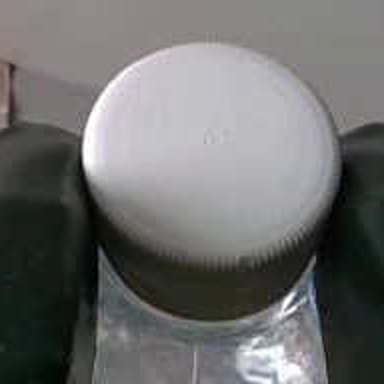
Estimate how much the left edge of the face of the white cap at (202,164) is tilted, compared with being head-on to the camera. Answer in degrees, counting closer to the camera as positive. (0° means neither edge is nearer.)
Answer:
-1
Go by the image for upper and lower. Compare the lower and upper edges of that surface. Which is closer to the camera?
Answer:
Lower.
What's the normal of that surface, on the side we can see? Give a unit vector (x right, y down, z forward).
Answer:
(-0.02, -0.48, -0.88)
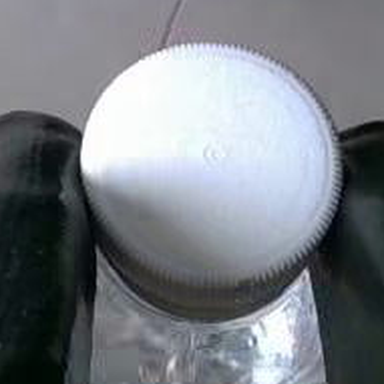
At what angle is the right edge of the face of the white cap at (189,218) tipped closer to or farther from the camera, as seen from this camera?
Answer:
1° farther.
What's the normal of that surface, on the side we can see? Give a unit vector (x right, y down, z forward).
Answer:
(0.03, -0.12, -0.99)
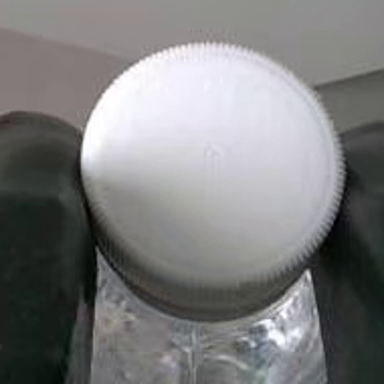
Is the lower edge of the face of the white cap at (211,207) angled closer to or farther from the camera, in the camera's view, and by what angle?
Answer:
7° farther.
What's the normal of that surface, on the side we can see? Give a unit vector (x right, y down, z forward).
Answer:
(-0.01, 0.10, -0.99)
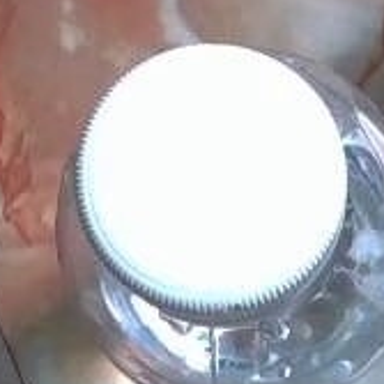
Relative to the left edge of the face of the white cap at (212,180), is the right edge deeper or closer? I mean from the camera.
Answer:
Closer.
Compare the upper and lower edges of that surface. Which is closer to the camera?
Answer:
Lower.
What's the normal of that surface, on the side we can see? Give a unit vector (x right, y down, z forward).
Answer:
(-0.17, -0.23, -0.96)
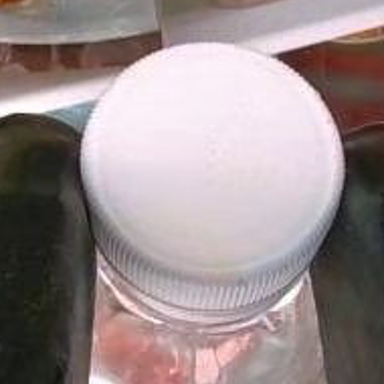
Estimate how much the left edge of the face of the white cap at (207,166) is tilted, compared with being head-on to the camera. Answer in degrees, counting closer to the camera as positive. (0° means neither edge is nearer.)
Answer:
4
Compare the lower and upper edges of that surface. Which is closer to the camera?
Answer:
Lower.
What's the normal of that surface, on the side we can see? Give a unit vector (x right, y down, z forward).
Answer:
(0.05, -0.35, -0.94)
